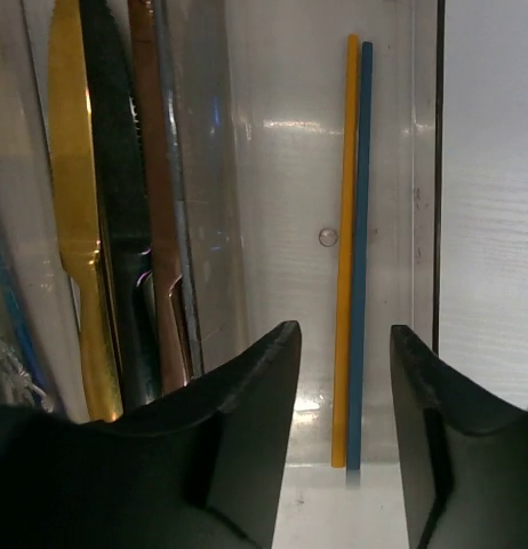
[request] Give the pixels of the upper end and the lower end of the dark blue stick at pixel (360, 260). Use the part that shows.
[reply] (367, 42) and (353, 469)
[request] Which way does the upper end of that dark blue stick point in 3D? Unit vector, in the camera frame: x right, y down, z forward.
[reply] [-0.01, -0.98, -0.20]
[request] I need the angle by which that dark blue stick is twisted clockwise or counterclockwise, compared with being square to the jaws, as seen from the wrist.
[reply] 2 degrees CW
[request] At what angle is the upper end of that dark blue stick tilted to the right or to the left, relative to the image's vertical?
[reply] 2 degrees right
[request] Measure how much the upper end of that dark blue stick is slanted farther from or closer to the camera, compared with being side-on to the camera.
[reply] 12 degrees closer
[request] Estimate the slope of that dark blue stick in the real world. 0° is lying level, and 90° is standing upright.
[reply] 0 degrees
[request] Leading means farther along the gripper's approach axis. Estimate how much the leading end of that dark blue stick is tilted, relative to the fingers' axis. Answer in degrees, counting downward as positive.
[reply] -52
